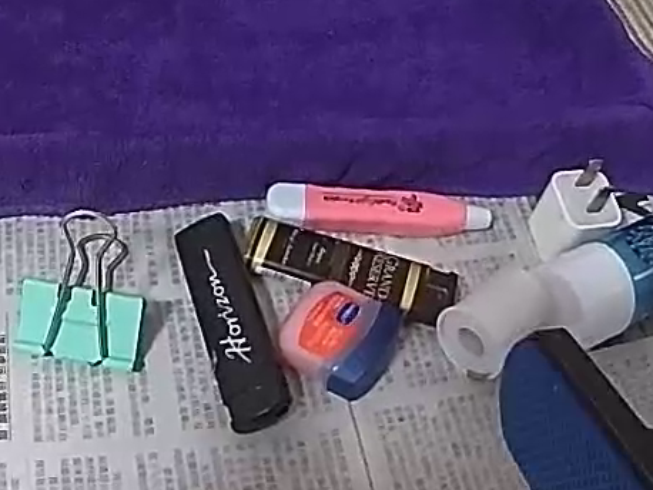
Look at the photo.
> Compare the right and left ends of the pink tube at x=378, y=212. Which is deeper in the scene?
right
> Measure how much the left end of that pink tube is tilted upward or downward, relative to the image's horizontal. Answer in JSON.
{"direction": "up", "degrees": 4}
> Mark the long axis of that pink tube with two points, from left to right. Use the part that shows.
x=264, y=203 and x=491, y=220
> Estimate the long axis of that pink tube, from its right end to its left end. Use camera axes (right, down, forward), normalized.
x=-0.98, y=-0.08, z=-0.20
